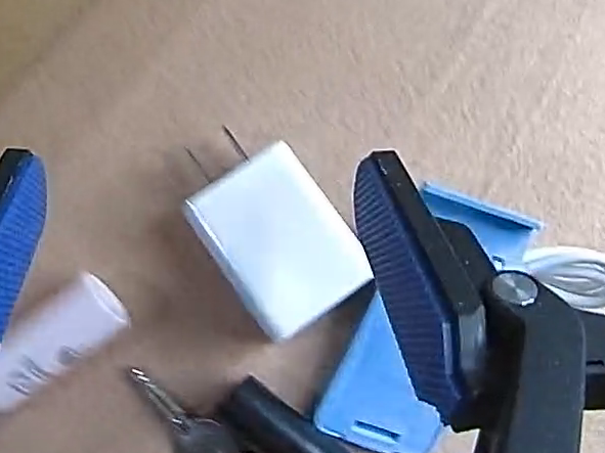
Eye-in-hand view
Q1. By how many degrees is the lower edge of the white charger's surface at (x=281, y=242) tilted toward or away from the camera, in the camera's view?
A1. 8 degrees toward

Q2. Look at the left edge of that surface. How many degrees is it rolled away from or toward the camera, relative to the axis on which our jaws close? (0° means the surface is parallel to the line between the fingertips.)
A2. 9 degrees away

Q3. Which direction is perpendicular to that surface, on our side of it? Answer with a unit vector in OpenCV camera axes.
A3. (0.00, -0.17, -0.99)

